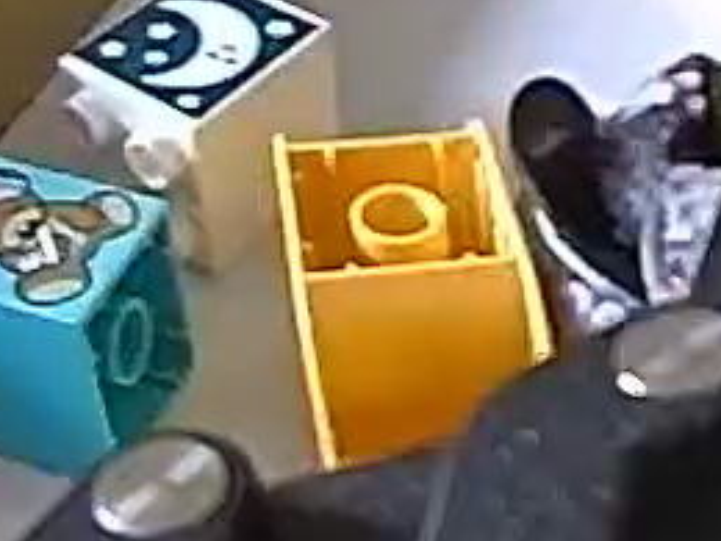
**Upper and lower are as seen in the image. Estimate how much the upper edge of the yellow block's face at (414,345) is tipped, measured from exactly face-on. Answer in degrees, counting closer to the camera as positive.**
6

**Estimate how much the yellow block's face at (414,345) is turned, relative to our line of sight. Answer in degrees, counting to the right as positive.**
9

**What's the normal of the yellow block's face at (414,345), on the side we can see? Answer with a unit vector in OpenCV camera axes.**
x=0.12, y=0.07, z=-0.99

